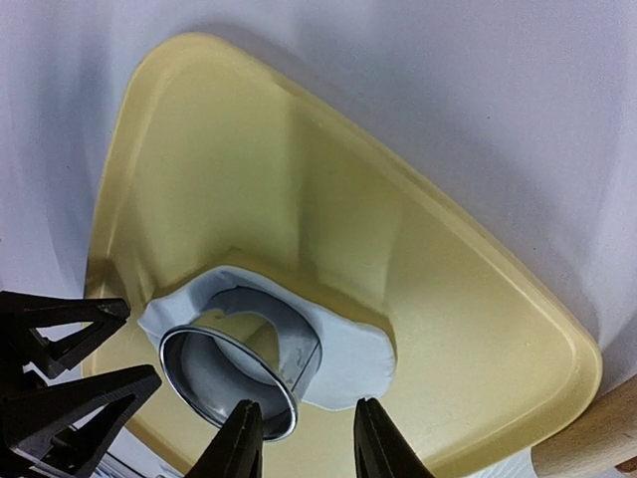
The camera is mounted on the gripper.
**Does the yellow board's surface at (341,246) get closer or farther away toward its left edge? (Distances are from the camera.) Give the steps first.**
Normal (right, down, forward): x=-0.33, y=0.36, z=-0.87
Result: farther away

